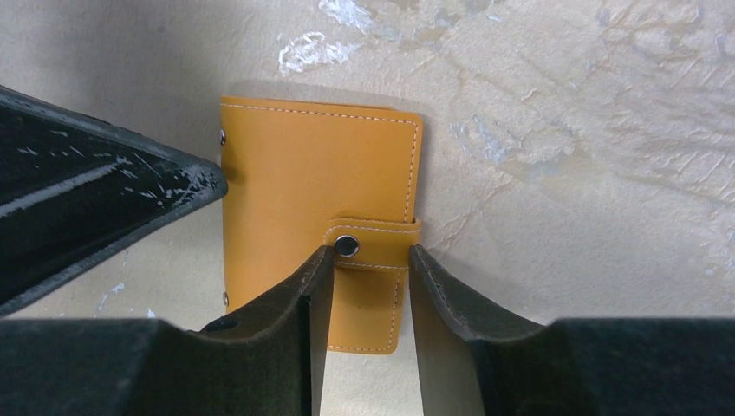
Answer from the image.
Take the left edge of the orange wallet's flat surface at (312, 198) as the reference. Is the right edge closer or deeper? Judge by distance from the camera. closer
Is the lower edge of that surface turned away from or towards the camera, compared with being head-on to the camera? away from the camera
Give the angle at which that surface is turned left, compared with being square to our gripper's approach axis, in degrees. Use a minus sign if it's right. 8
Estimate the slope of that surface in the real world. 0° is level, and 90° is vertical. 2 degrees
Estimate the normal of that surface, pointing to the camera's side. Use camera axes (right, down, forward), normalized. x=-0.13, y=0.25, z=-0.96
